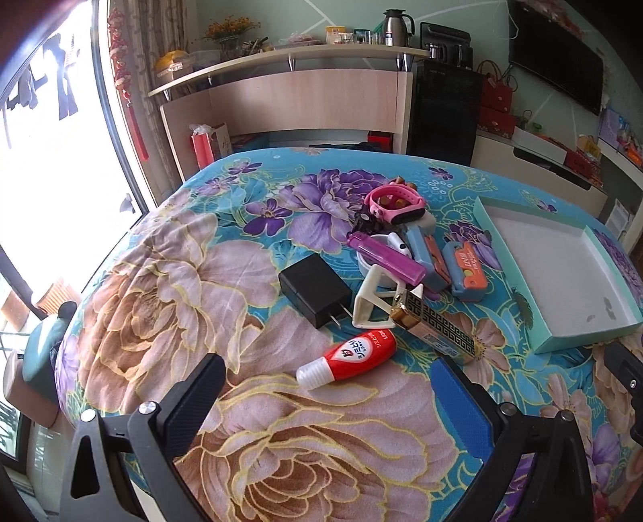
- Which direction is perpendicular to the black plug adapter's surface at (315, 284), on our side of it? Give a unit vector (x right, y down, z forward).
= (-0.02, -0.63, -0.77)
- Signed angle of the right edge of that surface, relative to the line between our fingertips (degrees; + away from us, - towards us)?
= -1
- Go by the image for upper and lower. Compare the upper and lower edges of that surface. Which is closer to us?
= lower
